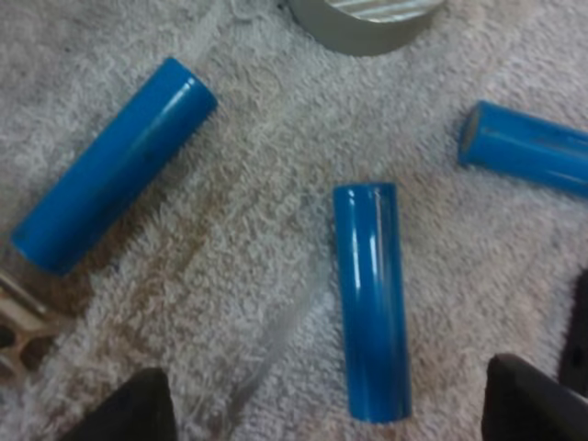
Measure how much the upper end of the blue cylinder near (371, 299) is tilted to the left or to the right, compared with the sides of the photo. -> 5 degrees to the left.
